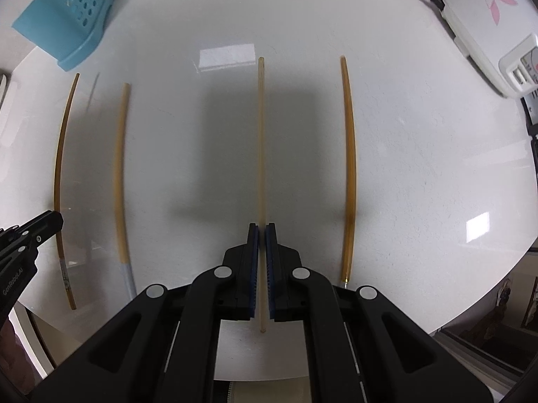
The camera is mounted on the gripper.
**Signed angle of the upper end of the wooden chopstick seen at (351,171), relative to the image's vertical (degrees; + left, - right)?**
0

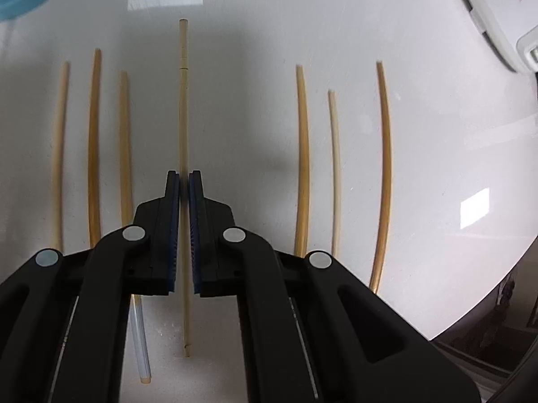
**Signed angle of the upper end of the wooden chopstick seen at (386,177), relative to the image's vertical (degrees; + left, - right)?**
-2

